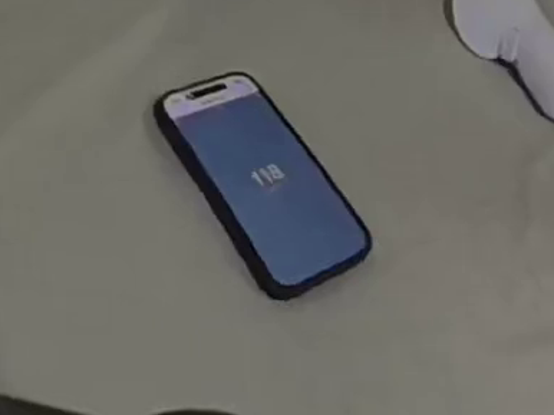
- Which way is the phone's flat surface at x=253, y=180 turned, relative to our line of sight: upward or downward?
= Up
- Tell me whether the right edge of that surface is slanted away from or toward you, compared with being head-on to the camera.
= Away
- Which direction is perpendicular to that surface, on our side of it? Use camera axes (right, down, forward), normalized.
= x=0.33, y=-0.61, z=-0.72
